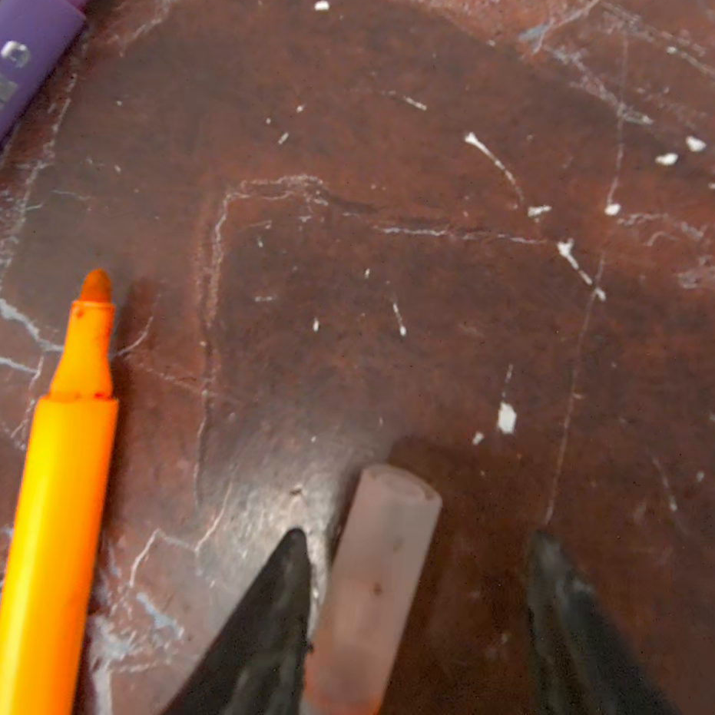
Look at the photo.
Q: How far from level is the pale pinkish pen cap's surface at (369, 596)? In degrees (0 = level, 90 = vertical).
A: 6°
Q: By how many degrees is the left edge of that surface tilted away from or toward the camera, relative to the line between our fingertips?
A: 6° away
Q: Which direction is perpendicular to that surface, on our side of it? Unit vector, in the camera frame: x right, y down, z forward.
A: (-0.19, -0.07, -0.98)
